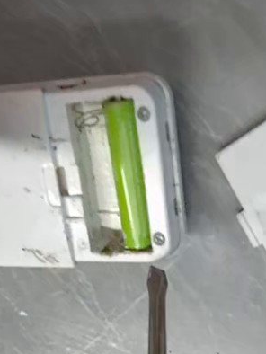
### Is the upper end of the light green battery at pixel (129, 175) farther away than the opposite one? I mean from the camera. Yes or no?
no

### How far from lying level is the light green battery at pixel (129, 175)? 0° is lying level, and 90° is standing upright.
6°

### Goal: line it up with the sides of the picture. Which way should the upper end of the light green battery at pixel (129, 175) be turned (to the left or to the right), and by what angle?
turn it right by 8°

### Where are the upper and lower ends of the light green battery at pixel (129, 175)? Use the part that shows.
(118, 97) and (139, 251)

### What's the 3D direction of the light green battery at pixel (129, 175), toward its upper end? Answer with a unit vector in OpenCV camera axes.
[-0.14, -0.97, -0.19]

